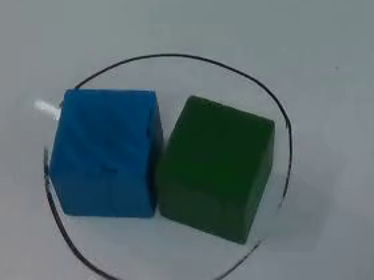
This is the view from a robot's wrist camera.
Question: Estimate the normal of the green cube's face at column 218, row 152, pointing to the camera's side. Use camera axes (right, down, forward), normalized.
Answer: [-0.05, -0.45, -0.89]

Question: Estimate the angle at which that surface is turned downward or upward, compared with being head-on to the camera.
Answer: 26 degrees upward

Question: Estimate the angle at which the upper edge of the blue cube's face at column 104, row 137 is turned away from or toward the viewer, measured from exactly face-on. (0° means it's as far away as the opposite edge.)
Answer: 29 degrees away from the viewer

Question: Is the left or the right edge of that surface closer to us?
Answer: the right edge

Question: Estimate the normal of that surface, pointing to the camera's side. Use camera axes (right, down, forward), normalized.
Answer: [-0.08, -0.47, -0.88]

